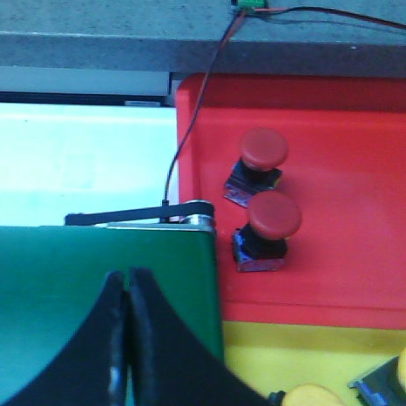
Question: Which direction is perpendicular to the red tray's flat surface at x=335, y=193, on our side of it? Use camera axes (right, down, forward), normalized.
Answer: (0.13, -0.52, -0.84)

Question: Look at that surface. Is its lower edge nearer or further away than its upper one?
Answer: nearer

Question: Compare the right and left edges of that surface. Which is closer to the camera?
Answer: left

